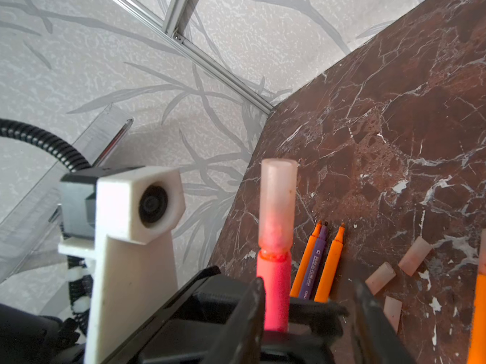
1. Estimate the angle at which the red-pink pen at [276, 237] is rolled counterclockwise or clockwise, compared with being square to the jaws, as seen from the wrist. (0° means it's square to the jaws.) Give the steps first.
Ends: upper [278, 159]; lower [275, 332]
Axis, lower to upper (right, down, forward): [-0.01, -0.98, -0.19]
Fingers: [0.20, -0.56, 0.81]
Result: 2° clockwise.
